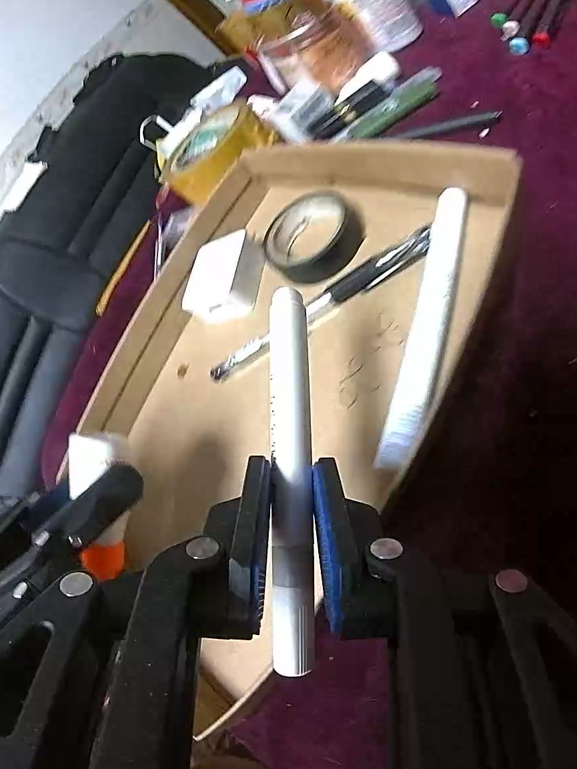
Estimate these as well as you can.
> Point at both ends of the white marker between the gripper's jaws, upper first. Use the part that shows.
(287, 287) and (295, 677)
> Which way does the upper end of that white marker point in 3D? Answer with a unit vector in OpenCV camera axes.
(-0.02, -0.96, 0.29)
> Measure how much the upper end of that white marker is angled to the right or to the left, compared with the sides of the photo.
1 degree left
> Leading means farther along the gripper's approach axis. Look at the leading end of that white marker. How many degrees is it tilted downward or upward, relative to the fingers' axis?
55 degrees up
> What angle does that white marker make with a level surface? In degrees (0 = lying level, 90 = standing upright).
6 degrees
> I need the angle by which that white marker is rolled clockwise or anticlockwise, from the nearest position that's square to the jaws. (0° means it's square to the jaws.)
1 degree anticlockwise
